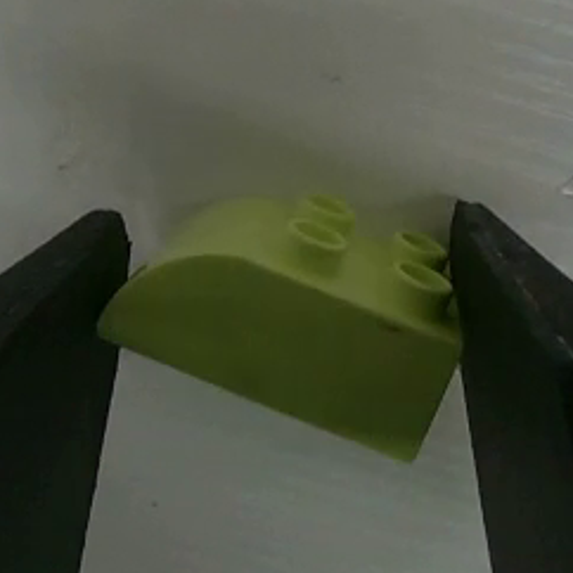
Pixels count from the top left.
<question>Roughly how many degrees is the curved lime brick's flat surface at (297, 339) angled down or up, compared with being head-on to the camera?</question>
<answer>29 deg down.</answer>
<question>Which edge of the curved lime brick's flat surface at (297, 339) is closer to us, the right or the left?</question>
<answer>Right.</answer>
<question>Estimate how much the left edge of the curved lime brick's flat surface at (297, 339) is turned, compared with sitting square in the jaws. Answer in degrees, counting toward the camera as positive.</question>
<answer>-6</answer>
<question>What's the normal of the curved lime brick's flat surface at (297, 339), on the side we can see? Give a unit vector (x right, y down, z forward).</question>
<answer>x=-0.15, y=0.43, z=-0.89</answer>
